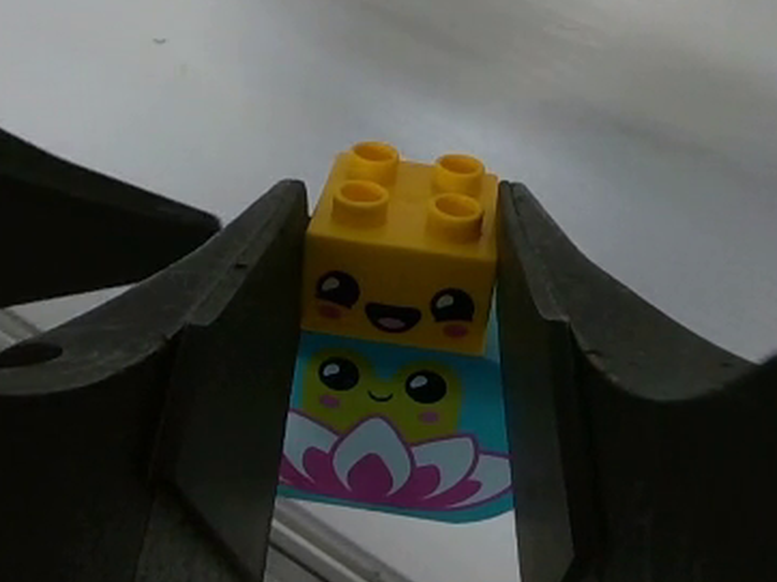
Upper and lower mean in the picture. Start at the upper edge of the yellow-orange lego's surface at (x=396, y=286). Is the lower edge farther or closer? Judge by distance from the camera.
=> Farther.
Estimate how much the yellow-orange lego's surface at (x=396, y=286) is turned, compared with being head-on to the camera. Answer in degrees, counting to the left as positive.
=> 7
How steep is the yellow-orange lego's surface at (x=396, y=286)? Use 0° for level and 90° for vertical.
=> 19°.
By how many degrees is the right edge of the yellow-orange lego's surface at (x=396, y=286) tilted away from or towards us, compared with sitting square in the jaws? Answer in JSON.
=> {"direction": "towards", "degrees": 3}
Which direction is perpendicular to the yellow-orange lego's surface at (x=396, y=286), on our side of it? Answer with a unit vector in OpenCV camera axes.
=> (-0.11, 0.56, -0.82)
